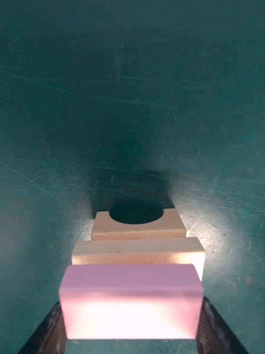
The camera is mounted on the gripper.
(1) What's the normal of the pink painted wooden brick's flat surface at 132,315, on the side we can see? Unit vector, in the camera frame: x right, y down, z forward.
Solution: [0.01, 0.29, -0.96]
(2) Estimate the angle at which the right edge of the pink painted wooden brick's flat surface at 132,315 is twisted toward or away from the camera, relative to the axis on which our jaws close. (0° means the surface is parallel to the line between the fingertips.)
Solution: Toward the camera by 1°
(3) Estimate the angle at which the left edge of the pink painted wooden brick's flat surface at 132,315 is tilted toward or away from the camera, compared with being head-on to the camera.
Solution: 0°
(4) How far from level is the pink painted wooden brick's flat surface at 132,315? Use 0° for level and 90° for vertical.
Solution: 2°
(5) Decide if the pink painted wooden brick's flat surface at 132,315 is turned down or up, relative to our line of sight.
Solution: Down
